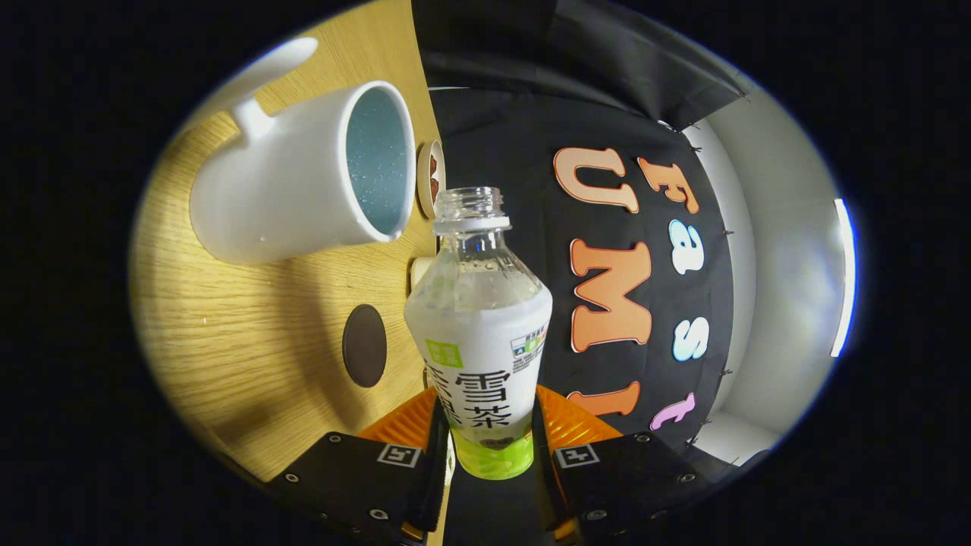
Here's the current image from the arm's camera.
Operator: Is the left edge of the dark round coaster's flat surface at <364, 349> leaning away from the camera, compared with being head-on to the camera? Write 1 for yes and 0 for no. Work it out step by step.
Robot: Normal (right, down, forward): [0.99, -0.05, -0.09]
Result: 0
